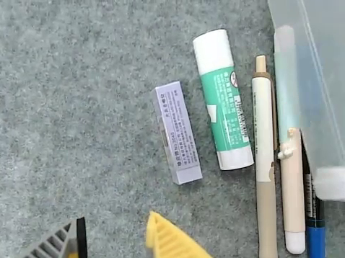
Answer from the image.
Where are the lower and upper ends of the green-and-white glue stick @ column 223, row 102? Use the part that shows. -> column 236, row 169 and column 209, row 31
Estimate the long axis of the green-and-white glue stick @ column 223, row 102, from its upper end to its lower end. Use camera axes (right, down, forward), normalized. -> (0.22, 0.98, 0.00)
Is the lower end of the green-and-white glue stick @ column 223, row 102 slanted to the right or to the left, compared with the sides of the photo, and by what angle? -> Right by 11 degrees
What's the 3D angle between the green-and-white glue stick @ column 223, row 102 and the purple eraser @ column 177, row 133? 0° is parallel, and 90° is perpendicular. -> 4 degrees
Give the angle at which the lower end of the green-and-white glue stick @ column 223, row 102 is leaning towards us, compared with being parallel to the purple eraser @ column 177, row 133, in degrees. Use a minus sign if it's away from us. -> 3
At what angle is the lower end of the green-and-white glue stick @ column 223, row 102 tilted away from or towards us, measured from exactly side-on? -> Towards by 3 degrees
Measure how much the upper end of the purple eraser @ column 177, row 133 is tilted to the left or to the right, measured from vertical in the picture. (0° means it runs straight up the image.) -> Left by 15 degrees
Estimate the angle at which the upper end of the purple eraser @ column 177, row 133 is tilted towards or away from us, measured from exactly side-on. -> Towards by 3 degrees
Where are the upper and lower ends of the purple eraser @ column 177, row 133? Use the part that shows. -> column 164, row 84 and column 190, row 182
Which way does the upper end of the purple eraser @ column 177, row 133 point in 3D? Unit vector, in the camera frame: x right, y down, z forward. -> (-0.27, -0.96, -0.03)
